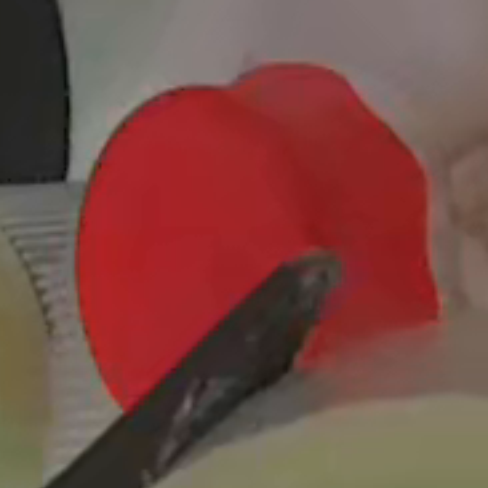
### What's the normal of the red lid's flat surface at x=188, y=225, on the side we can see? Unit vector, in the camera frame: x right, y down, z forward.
[-0.65, 0.05, -0.76]

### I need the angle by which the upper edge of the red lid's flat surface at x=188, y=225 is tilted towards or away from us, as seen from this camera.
3° towards us.

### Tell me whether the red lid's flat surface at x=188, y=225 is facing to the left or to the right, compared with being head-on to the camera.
To the left.

